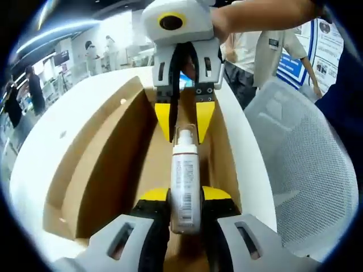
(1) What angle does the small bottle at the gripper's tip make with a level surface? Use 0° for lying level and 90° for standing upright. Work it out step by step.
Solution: Ends: lower [185, 233]; upper [185, 128]
Axis, upper to lower (right, down, forward): [-0.02, 0.81, -0.59]
Up: [0.01, -0.69, -0.73]
Result: 8 degrees
